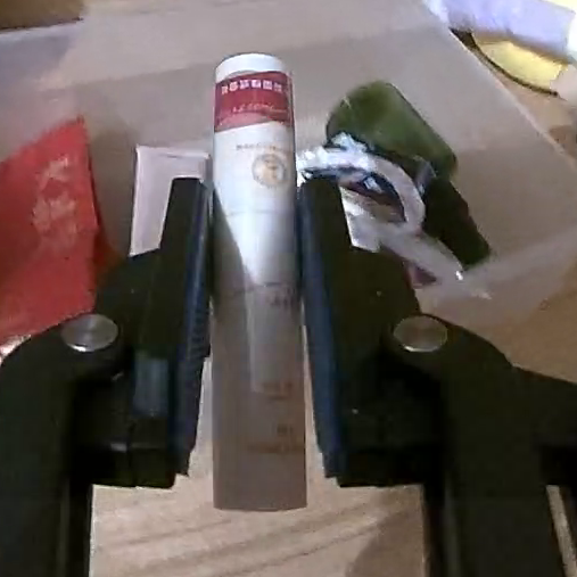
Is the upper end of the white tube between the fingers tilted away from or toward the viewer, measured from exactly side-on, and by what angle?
Away by 6 deg.
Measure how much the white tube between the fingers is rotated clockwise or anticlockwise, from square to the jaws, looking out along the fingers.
Anticlockwise by 1 deg.
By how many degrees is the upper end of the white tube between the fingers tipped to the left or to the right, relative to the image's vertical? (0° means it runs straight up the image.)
Left by 1 deg.
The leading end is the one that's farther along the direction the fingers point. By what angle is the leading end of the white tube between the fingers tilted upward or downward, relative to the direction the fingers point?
Up by 48 deg.
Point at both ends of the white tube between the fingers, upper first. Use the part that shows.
<253, 53> and <262, 512>
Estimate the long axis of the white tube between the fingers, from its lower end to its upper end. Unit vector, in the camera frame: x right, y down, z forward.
(-0.03, -1.00, 0.09)
